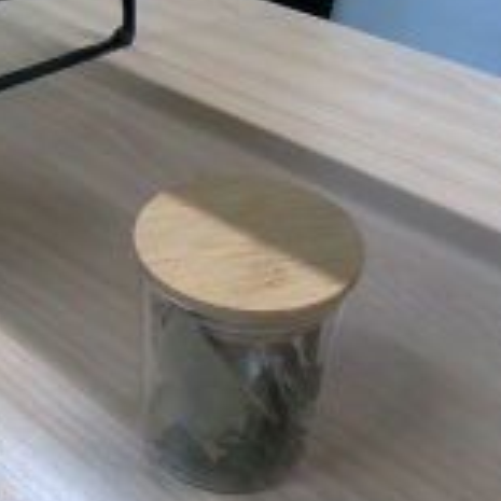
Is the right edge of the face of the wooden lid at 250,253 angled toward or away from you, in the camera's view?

Away.

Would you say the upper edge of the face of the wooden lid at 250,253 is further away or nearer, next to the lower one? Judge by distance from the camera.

Further away.

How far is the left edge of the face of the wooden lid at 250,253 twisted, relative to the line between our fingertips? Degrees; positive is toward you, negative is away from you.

2

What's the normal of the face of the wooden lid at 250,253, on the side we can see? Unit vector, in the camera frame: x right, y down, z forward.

(0.09, -0.80, -0.60)

